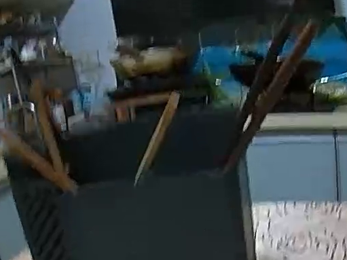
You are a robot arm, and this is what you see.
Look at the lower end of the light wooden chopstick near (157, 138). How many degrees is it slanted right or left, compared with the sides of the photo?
left by 25°
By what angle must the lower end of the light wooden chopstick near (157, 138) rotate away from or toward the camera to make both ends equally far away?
turn it toward the camera by 27°
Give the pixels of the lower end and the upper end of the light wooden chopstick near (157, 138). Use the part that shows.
(136, 184) and (179, 92)
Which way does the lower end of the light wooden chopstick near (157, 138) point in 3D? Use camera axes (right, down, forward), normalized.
(-0.38, 0.83, 0.42)
